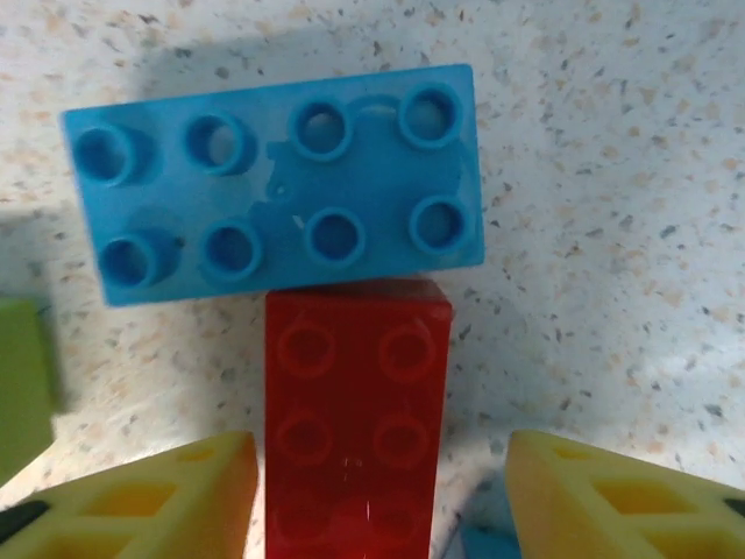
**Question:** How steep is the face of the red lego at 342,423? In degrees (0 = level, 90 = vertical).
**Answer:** 0 degrees

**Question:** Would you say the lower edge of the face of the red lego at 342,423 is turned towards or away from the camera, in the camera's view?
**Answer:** away

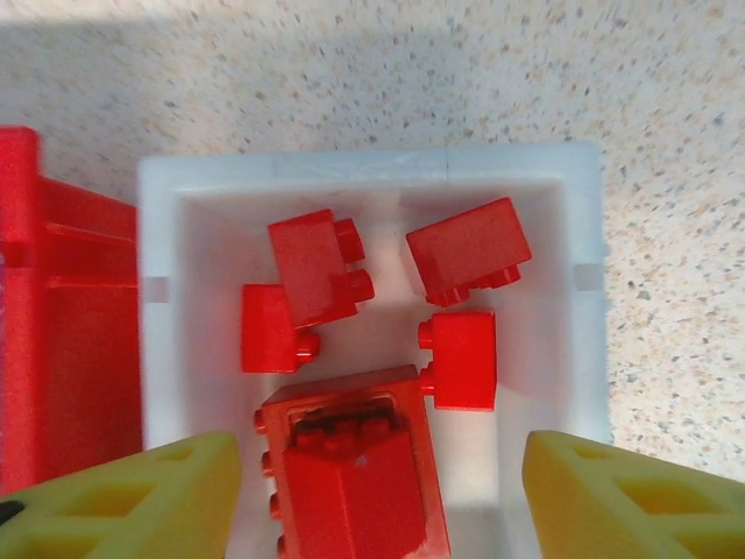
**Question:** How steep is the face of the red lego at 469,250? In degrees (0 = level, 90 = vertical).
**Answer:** 5 degrees

